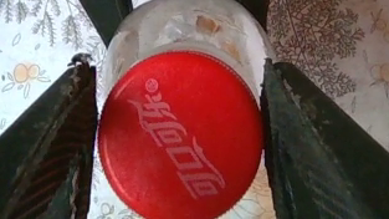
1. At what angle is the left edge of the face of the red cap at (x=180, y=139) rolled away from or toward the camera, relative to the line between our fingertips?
Away from the camera by 2°.
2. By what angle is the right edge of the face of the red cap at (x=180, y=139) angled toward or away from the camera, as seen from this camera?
Toward the camera by 1°.
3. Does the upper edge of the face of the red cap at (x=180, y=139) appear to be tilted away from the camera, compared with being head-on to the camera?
Nope.
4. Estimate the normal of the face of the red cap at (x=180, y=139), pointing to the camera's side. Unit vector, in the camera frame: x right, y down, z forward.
x=0.00, y=0.16, z=-0.99
